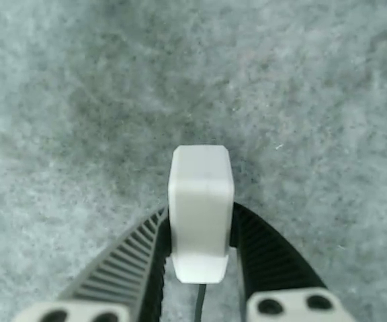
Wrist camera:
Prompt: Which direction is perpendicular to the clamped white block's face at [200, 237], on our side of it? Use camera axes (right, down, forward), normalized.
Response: [-0.09, 0.50, -0.86]

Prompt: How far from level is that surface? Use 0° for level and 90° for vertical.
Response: 14 deg.

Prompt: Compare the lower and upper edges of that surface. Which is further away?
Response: The lower edge.

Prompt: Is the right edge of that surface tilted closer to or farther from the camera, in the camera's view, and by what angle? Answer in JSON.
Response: {"direction": "closer", "degrees": 5}

